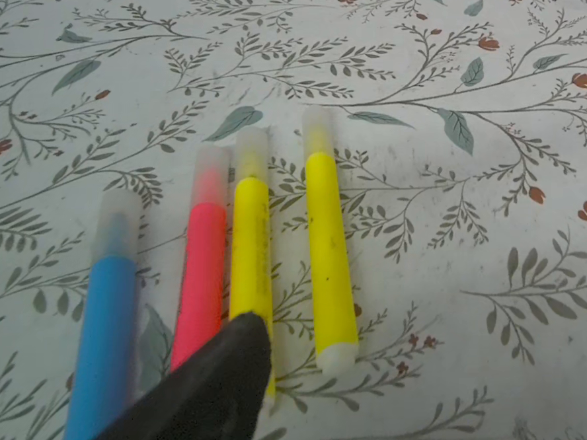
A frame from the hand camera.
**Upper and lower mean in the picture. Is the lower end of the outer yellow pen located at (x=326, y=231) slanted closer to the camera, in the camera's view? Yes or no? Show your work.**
Ends: lower (x=340, y=373); upper (x=313, y=106)
Axis, upper to lower (right, down, forward): (0.07, 0.77, -0.63)
Result: Yes.

